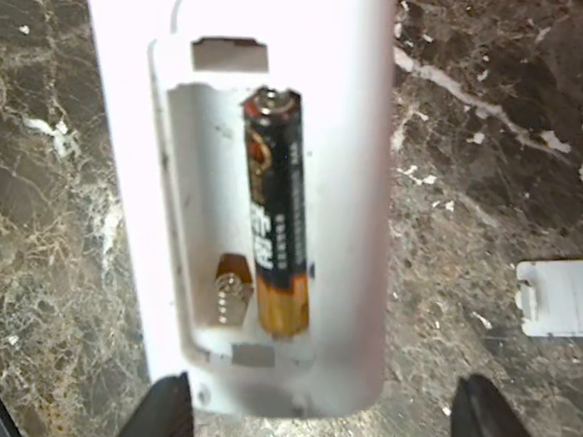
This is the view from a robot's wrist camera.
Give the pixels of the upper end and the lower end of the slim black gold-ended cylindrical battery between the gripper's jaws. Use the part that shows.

(271, 87) and (283, 338)

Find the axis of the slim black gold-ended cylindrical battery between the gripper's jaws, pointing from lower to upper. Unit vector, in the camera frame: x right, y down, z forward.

[-0.04, -0.83, -0.56]

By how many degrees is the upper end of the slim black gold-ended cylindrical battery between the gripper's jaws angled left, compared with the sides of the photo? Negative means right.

3

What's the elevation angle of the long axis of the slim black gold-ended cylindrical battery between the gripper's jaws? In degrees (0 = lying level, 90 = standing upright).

29°

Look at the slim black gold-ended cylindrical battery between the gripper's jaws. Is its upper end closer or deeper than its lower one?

closer

